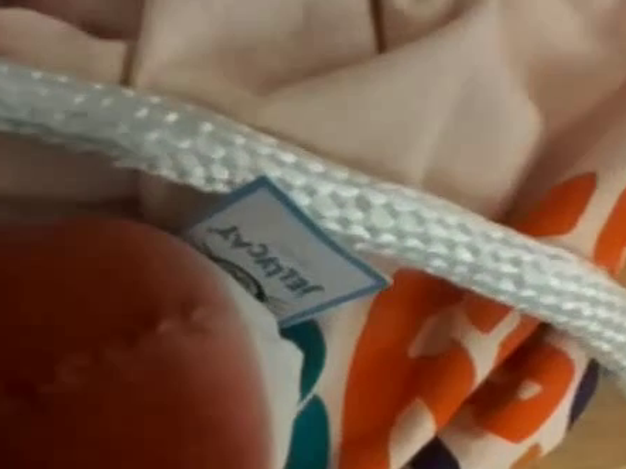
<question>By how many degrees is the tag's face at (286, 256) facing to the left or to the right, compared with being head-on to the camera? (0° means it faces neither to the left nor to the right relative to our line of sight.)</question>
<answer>to the left by 6 deg</answer>
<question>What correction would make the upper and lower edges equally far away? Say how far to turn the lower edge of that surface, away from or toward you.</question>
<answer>turn it toward me by 44 deg</answer>
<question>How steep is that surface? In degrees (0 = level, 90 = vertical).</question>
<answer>40 deg</answer>
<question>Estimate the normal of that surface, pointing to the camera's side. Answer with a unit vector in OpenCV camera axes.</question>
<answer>[-0.06, 0.68, -0.73]</answer>
